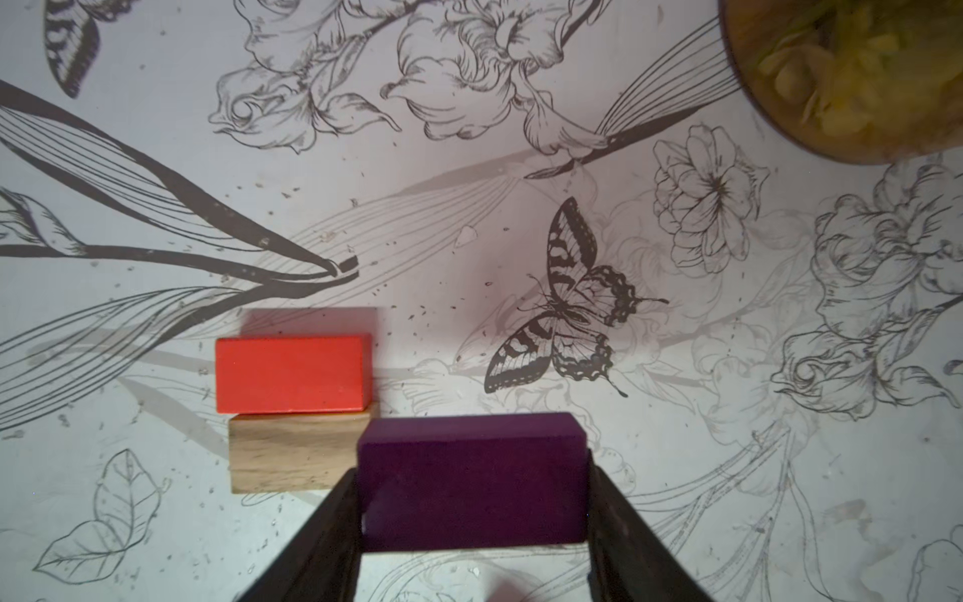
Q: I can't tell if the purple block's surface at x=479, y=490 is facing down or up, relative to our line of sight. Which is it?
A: Down.
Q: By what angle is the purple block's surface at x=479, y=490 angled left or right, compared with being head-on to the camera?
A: 4 degrees right.
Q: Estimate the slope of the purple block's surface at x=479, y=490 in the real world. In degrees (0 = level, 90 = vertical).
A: 4 degrees.
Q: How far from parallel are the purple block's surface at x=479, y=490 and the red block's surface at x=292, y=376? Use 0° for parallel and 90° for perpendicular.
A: 5 degrees.
